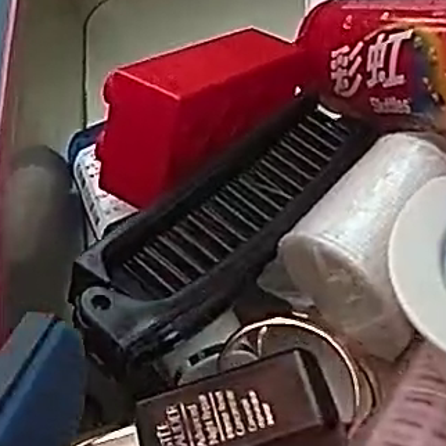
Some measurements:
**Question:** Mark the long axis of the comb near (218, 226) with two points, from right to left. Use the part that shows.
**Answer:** (352, 102) and (85, 349)

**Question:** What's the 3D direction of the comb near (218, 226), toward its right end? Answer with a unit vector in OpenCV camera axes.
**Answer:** (0.59, -0.54, 0.60)

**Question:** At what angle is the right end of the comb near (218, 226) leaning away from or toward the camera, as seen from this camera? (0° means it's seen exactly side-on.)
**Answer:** away from the camera by 39°

